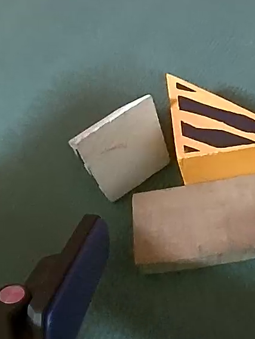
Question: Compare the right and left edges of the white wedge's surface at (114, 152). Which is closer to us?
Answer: The left edge

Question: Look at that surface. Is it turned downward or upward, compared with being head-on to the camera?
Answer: Downward

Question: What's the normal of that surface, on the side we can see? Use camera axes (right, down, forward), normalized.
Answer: (0.48, 0.64, -0.60)

